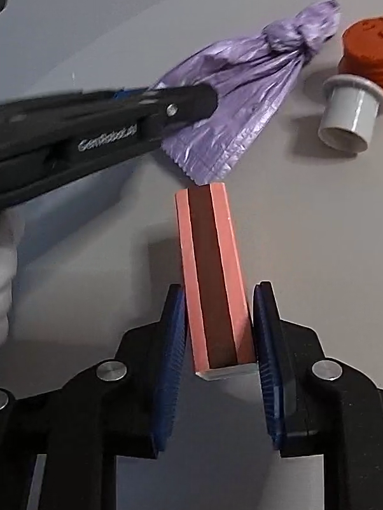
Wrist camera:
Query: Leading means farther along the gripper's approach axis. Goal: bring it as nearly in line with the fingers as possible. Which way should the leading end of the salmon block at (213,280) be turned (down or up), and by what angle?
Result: turn it 42 degrees down
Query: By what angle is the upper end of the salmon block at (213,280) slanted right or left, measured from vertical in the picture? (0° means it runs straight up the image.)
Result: 7 degrees left
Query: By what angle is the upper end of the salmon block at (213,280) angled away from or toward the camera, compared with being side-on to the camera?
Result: 23 degrees away
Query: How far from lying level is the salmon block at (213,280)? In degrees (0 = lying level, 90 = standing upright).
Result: 3 degrees
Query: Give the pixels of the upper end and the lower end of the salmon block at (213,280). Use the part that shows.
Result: (201,184) and (226,376)
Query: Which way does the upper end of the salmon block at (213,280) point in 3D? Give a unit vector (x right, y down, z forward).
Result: [-0.09, -0.90, 0.43]
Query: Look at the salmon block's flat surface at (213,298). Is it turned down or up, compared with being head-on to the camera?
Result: up
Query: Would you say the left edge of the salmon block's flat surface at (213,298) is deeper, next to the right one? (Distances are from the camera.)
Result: yes
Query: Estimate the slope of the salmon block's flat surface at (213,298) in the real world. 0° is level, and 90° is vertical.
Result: 11 degrees
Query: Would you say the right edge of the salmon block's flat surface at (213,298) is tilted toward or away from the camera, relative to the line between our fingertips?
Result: toward
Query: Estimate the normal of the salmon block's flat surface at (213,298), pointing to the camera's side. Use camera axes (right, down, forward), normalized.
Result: [-0.26, -0.40, -0.88]
